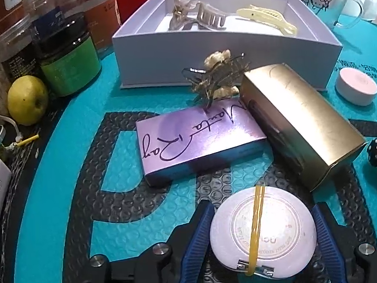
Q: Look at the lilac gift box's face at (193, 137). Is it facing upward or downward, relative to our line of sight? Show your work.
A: Normal (right, down, forward): [-0.10, -0.61, -0.78]
Result: upward
